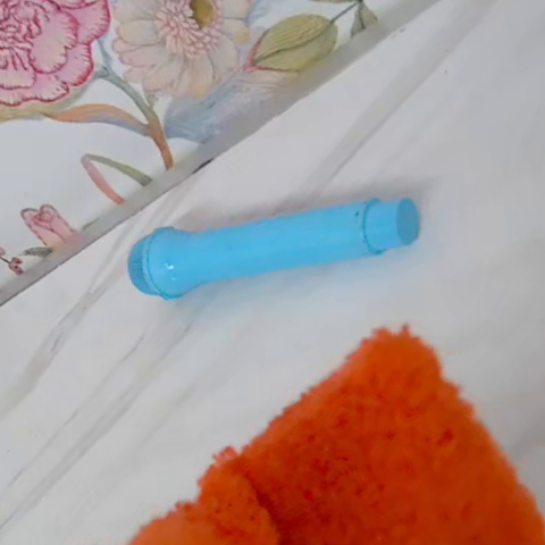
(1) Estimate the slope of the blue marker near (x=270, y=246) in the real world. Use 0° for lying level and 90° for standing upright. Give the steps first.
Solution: Ends: right (x=419, y=219); left (x=128, y=272)
Axis, left to right (right, down, forward): x=0.80, y=-0.10, z=-0.60
Up: x=-0.64, y=-0.43, z=-0.64
Result: 5°.
